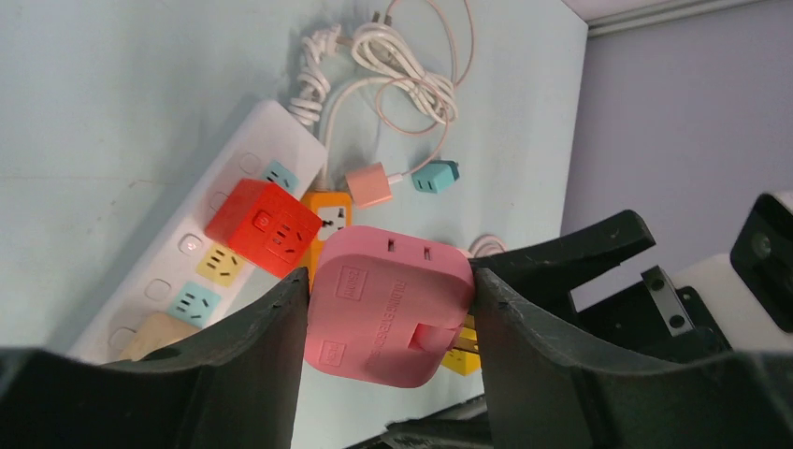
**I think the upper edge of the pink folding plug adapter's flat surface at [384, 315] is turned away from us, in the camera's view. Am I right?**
no

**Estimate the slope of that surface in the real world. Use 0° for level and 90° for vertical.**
44 degrees

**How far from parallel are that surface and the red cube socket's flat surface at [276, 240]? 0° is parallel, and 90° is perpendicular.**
44 degrees

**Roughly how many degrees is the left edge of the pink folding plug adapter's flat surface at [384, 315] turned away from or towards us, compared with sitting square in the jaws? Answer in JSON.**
{"direction": "towards", "degrees": 2}

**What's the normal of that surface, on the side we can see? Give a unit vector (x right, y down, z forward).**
(0.03, 0.53, -0.84)

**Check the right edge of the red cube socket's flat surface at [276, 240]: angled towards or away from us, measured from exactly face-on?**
away

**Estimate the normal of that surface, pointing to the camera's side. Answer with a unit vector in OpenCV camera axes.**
(0.66, 0.13, -0.74)

